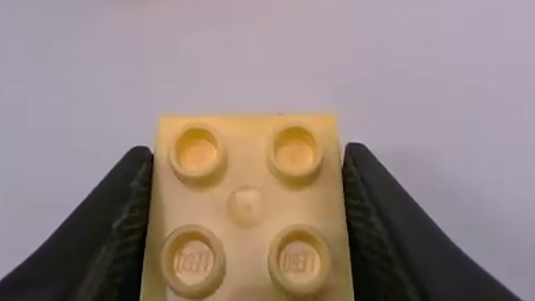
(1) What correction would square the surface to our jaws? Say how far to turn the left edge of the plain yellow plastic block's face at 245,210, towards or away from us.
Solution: 0°
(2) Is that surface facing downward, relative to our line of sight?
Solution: no
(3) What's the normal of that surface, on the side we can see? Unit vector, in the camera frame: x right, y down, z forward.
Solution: [0.03, -0.28, -0.96]
